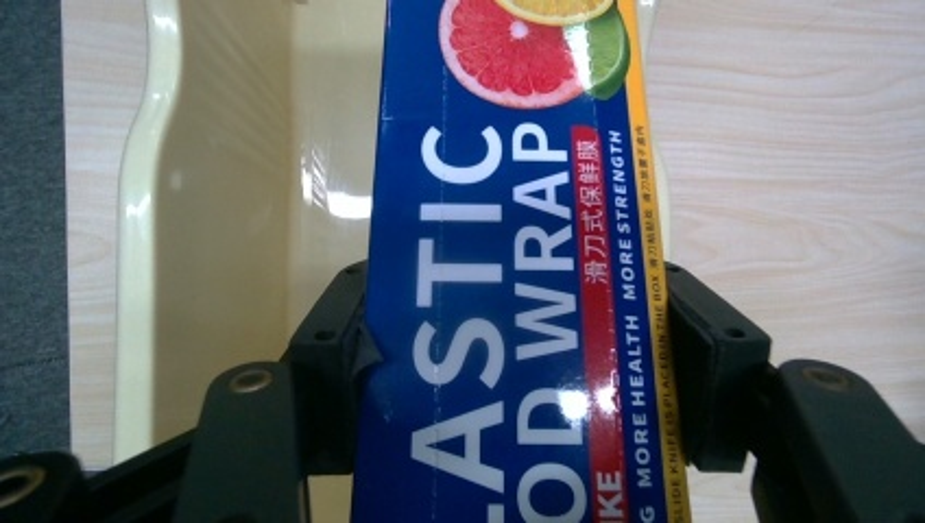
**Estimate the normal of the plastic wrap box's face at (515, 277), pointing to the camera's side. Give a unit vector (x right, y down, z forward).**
[0.01, -0.27, -0.96]

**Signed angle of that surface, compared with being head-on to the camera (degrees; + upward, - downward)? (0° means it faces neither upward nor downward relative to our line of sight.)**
14

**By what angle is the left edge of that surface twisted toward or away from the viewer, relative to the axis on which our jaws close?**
toward by 1 deg

